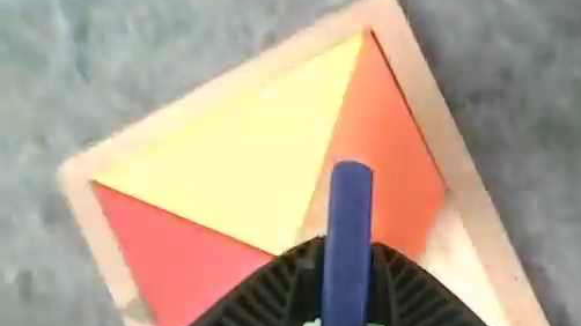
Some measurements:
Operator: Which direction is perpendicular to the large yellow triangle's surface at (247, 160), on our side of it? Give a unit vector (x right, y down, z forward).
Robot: [-0.37, 0.02, -0.93]
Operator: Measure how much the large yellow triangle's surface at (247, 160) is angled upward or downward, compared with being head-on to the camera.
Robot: Down by 1°
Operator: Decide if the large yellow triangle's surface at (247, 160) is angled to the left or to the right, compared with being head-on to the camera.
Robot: Left
